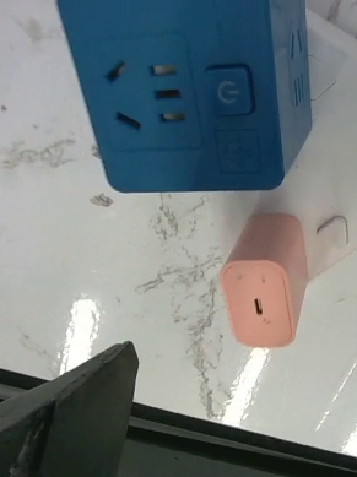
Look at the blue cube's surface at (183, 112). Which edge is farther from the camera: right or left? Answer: Left
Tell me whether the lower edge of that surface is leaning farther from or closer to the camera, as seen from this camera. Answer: Farther
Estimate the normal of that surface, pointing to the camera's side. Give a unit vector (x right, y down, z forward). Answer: [-0.36, 0.44, -0.82]
